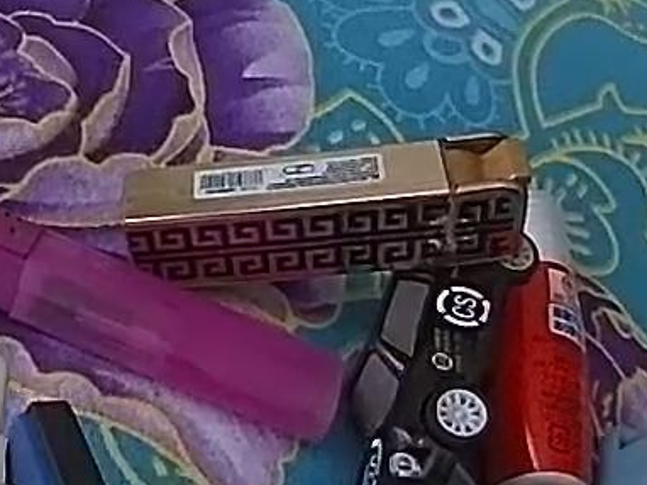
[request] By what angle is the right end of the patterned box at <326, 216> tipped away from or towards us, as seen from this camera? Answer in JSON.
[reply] {"direction": "away", "degrees": 3}
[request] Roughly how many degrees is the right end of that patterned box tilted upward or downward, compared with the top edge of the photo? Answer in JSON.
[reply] {"direction": "up", "degrees": 6}
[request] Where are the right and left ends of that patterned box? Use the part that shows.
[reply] <531, 194> and <119, 236>
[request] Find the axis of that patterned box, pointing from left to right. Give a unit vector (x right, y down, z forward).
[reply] x=1.00, y=-0.09, z=0.04
